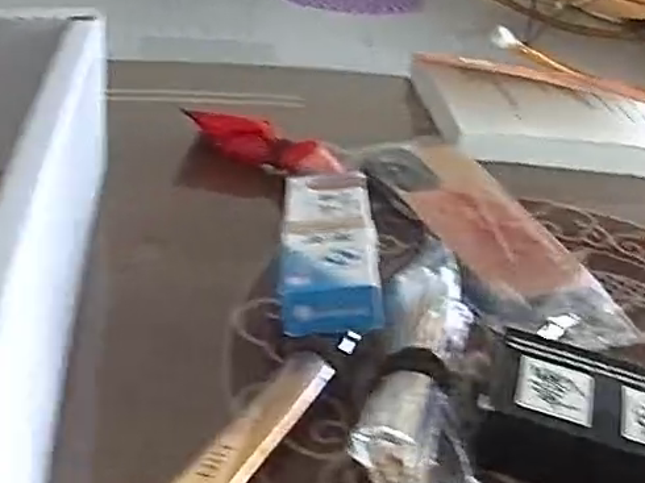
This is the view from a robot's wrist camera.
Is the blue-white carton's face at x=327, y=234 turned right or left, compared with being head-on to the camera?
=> left
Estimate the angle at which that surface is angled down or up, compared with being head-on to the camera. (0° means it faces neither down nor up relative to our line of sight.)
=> up by 67 degrees
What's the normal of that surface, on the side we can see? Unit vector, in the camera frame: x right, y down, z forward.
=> [-0.10, -0.91, -0.39]
